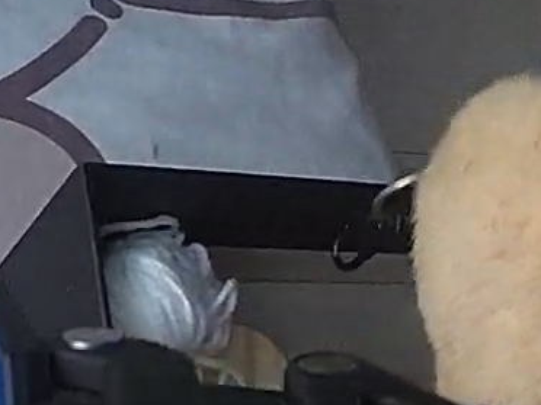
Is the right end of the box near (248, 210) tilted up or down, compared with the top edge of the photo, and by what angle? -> 9° down
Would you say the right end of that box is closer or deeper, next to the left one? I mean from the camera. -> deeper
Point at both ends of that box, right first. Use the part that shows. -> (412, 235) and (82, 183)
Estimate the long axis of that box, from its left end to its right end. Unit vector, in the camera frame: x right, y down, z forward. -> x=0.73, y=0.12, z=0.68
